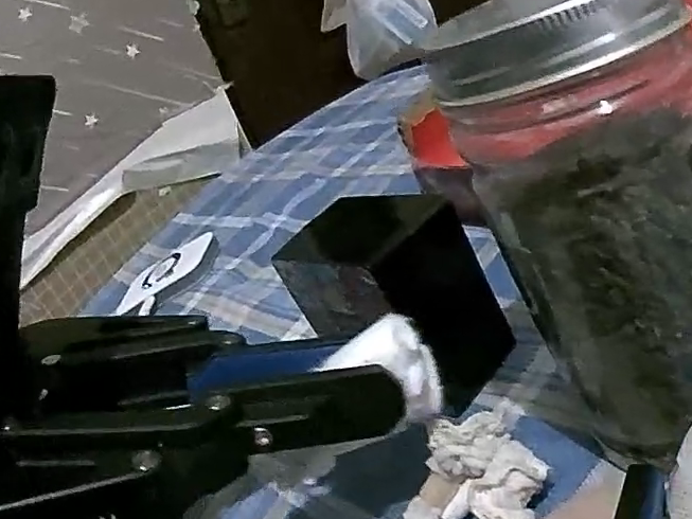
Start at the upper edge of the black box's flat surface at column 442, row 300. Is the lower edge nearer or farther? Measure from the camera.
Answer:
farther
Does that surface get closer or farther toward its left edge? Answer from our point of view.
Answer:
closer
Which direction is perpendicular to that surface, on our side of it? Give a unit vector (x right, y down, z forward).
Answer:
[0.52, 0.09, -0.85]
